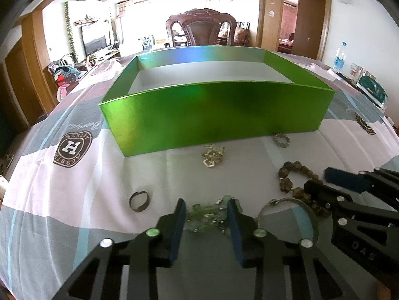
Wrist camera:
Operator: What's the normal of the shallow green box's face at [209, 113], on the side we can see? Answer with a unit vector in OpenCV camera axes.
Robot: (0.18, 0.72, -0.67)
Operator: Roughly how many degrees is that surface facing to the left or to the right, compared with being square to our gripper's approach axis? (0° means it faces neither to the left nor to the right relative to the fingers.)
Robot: 15 deg right
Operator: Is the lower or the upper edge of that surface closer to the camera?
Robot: upper
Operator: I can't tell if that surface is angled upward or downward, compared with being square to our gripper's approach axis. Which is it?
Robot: down
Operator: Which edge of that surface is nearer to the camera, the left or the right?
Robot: left
